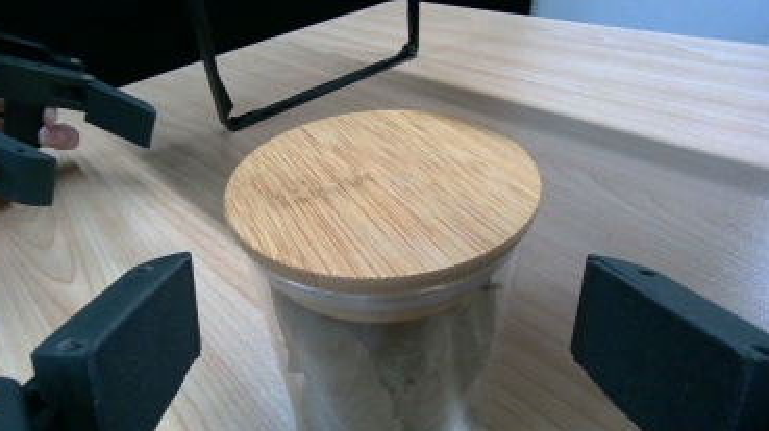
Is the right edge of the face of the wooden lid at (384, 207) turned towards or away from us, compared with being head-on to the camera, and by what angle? 5 degrees towards us.
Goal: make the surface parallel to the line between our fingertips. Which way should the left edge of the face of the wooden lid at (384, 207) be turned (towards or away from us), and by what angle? Turn it 6 degrees towards us.
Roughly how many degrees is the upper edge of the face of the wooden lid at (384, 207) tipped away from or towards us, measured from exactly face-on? 55 degrees away from us.
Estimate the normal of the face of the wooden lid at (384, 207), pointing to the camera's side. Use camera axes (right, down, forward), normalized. x=-0.05, y=-0.81, z=-0.59
